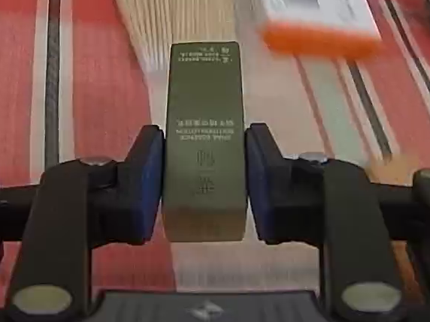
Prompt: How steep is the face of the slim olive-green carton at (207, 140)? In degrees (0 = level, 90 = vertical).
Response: 19°

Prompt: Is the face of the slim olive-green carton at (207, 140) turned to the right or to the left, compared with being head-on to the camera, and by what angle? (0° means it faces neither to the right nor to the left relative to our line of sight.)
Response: 0°

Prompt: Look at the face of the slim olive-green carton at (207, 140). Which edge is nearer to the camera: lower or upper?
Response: the lower edge

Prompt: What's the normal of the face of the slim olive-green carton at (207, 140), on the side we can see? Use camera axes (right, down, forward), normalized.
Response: [0.00, -0.57, -0.82]

